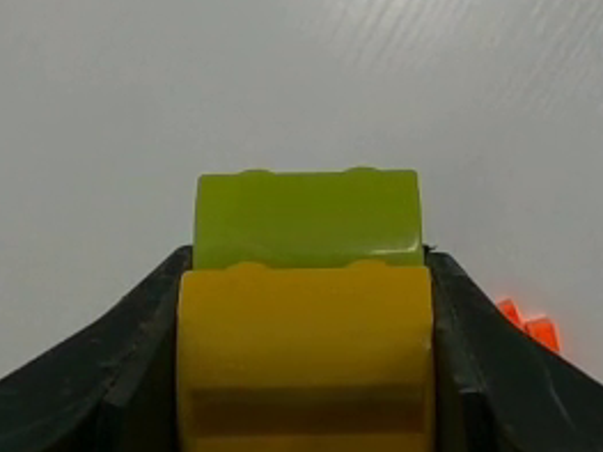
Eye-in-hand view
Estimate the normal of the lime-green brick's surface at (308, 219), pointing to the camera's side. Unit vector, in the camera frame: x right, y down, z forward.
(-0.04, -0.47, -0.88)
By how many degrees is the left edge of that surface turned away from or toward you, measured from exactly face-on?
2° away from me.
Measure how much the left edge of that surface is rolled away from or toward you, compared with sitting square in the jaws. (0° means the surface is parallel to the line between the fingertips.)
1° toward me.
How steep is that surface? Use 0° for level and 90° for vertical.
37°.
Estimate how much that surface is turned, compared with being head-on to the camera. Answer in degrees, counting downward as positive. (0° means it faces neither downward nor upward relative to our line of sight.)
-29
